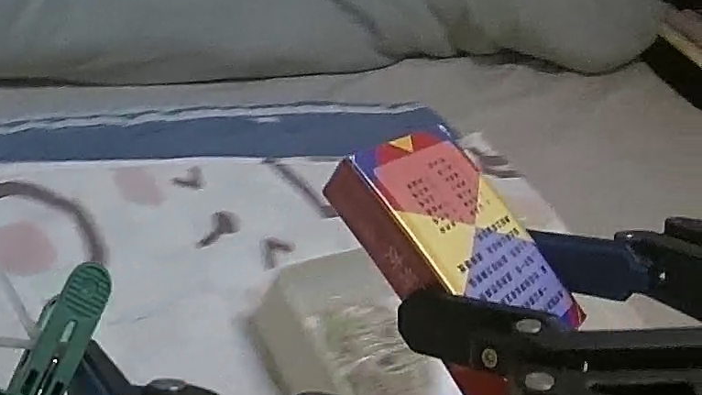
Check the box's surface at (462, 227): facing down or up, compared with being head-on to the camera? Up
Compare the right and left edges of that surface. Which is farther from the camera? The right edge
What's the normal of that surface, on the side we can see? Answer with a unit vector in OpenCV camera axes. (0.46, -0.62, -0.63)
